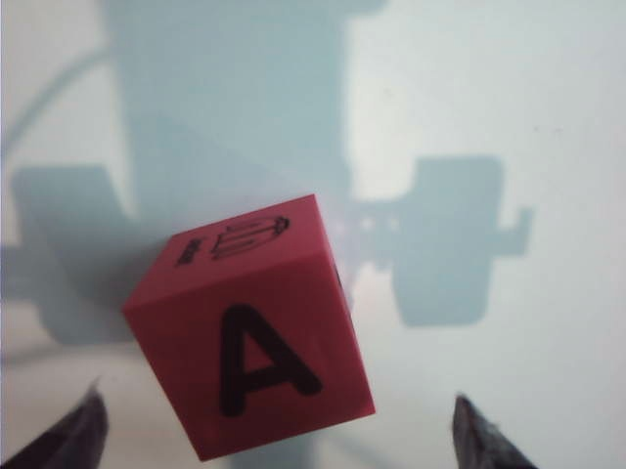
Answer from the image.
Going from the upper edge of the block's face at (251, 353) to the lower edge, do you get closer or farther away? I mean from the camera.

farther away

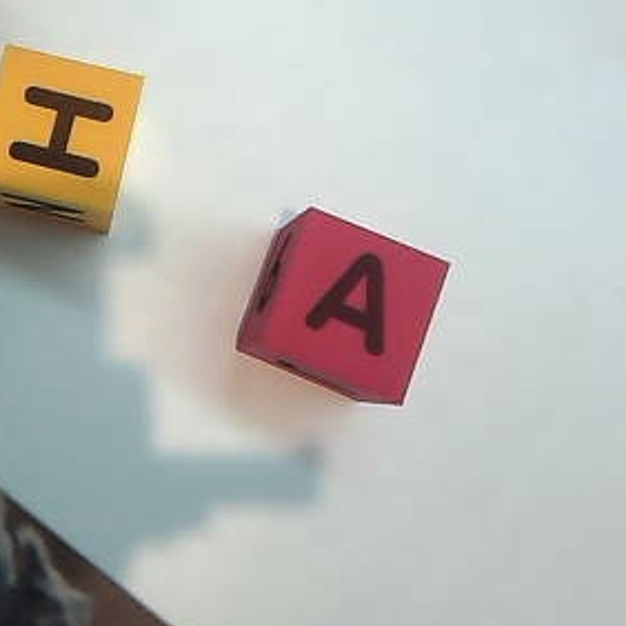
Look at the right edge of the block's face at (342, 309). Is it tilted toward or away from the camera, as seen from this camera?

away

